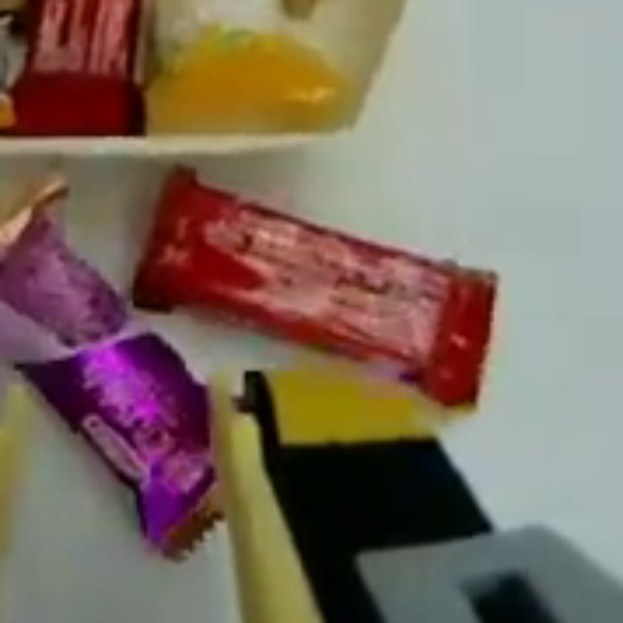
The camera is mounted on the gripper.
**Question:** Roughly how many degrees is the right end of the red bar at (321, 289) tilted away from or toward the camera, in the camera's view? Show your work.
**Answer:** Ends: right (497, 338); left (146, 232)
Axis, left to right (right, down, forward): x=0.94, y=0.30, z=0.15
Result: 9 degrees away from the camera.

